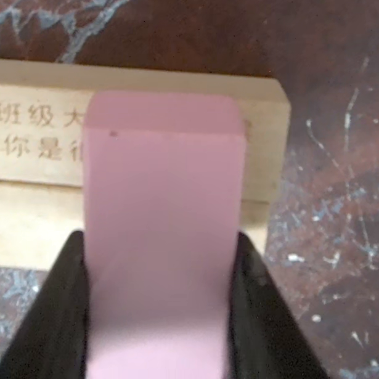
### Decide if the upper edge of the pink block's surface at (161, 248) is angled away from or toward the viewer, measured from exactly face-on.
Toward.

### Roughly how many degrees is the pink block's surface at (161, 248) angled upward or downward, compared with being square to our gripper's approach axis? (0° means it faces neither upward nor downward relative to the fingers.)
12° up.

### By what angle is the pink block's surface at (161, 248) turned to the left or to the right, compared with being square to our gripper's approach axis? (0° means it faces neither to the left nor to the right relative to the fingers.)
3° left.

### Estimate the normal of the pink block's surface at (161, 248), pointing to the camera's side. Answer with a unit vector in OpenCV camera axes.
[0.03, 0.59, -0.81]

